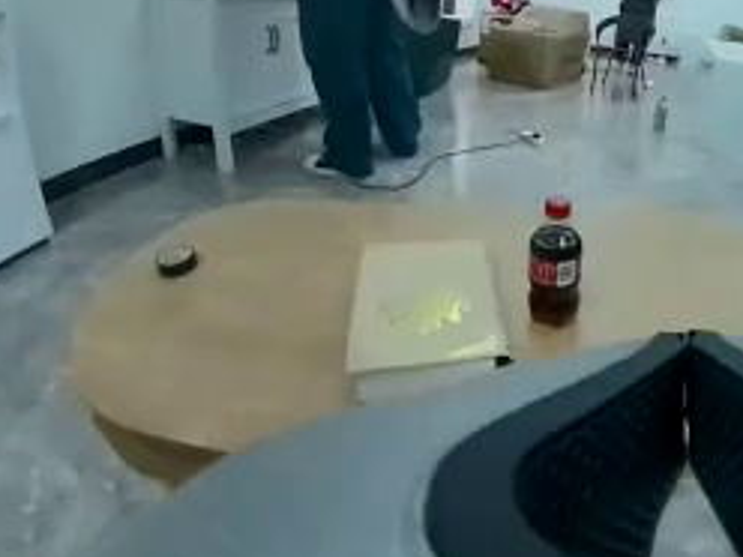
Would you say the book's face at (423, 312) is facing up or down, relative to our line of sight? Up.
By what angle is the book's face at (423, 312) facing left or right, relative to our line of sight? 7 degrees left.
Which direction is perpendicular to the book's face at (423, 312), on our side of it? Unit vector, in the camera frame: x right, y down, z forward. (-0.10, -0.81, -0.58)
